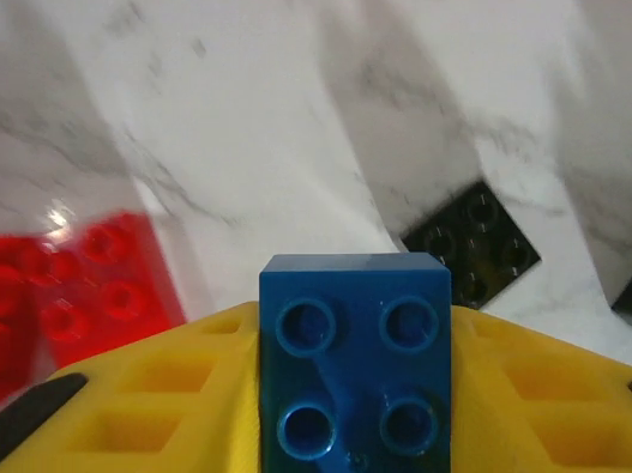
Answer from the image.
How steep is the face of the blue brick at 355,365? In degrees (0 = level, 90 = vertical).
4 degrees.
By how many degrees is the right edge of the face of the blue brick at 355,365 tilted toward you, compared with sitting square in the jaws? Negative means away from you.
-1
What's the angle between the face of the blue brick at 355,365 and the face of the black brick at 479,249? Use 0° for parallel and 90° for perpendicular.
7 degrees.
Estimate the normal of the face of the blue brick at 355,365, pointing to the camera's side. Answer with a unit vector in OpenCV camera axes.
x=-0.07, y=0.02, z=-1.00
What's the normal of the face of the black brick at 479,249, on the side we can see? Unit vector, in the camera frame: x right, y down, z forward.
x=0.06, y=-0.02, z=-1.00
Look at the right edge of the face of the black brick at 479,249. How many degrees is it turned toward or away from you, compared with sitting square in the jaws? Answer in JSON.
{"direction": "away", "degrees": 9}
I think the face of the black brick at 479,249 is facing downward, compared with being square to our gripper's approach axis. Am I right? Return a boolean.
False
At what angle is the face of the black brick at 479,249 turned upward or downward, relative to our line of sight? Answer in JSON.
{"direction": "none", "degrees": 0}
